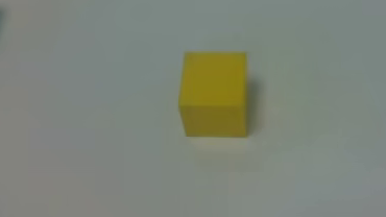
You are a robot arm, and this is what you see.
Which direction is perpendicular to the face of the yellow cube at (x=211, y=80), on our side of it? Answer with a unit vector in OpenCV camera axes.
(-0.09, -0.53, -0.84)
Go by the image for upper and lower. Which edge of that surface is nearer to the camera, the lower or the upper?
lower
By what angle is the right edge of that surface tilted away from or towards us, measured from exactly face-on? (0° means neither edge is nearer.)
5° towards
